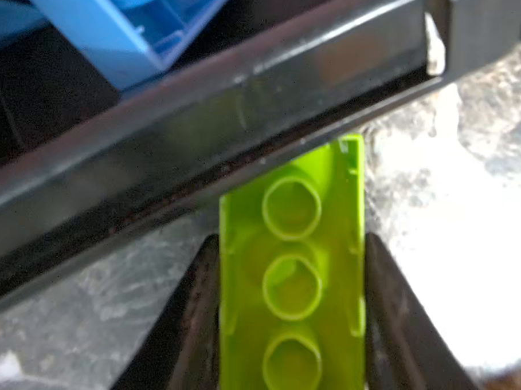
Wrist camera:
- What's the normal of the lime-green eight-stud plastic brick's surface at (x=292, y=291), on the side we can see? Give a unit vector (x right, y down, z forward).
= [-0.11, 0.21, -0.97]
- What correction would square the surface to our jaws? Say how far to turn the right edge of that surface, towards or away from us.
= turn it 3 deg away from us
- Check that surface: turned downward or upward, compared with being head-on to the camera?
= down
